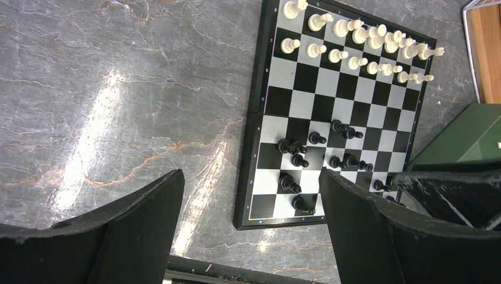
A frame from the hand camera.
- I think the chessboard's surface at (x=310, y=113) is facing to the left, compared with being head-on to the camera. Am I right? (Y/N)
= N
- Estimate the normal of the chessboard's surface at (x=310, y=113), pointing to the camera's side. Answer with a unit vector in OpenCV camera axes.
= [0.37, 0.19, -0.91]
